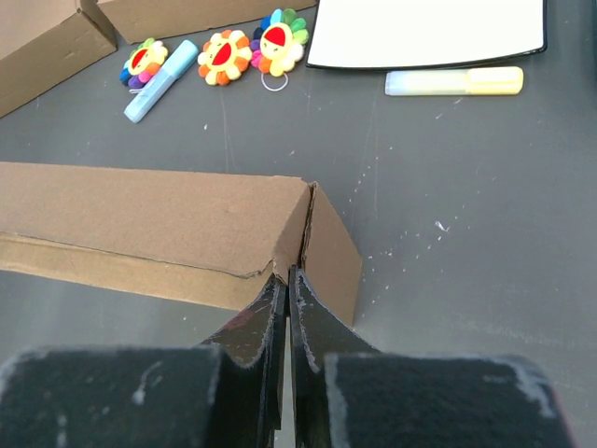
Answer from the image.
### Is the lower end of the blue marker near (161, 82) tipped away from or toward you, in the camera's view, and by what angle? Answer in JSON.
{"direction": "none", "degrees": 0}

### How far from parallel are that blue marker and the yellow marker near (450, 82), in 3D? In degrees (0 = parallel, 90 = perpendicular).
55°

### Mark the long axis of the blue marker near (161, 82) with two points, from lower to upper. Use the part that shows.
(128, 118) and (194, 45)

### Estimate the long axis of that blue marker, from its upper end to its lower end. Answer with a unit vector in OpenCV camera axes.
x=-0.68, y=0.73, z=0.03

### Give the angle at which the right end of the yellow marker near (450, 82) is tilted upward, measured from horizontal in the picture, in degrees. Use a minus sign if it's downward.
2

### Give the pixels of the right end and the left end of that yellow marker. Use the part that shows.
(523, 80) and (386, 85)

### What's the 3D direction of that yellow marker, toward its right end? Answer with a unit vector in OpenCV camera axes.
x=0.92, y=0.10, z=-0.37

